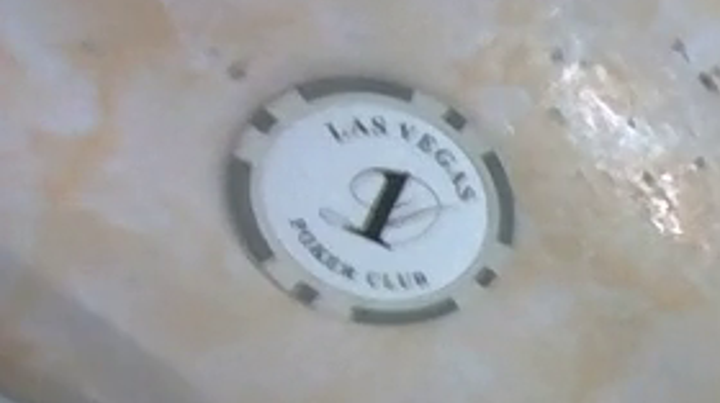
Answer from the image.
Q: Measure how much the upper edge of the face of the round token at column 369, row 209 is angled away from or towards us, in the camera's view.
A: 1° away
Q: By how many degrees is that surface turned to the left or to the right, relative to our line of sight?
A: 4° right
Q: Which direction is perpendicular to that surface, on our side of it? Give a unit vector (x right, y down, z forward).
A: x=0.07, y=-0.03, z=-1.00
